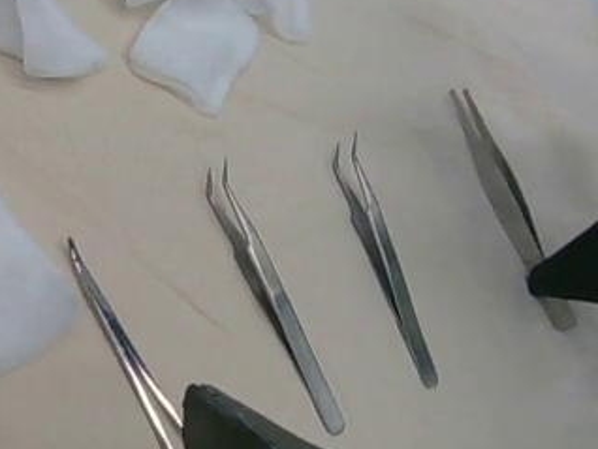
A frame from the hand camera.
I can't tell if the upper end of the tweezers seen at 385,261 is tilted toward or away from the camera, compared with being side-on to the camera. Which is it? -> away
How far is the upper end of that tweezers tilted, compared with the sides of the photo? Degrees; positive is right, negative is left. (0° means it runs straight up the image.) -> -21
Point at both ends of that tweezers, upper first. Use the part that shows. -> 339,141 and 432,387
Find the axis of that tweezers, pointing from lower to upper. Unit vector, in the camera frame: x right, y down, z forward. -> (-0.31, -0.92, 0.23)
